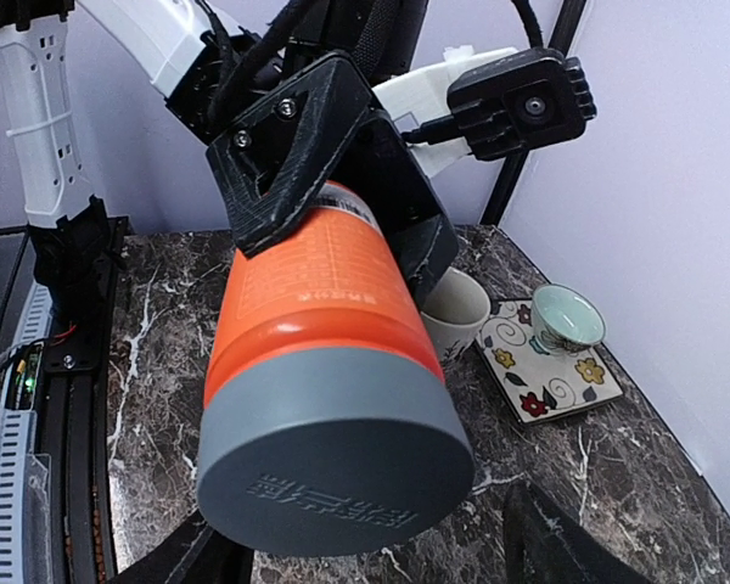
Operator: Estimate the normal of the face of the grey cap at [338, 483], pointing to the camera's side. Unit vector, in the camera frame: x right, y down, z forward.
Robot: [0.16, 0.50, -0.85]
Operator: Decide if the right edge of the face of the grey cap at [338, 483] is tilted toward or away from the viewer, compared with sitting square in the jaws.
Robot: Away
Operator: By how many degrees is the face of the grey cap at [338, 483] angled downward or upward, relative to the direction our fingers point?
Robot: Down by 5°
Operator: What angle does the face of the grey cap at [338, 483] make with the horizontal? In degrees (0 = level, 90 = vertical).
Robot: 79°
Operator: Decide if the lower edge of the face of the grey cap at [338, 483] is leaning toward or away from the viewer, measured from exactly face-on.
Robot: Away
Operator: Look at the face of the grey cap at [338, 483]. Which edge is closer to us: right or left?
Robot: Left
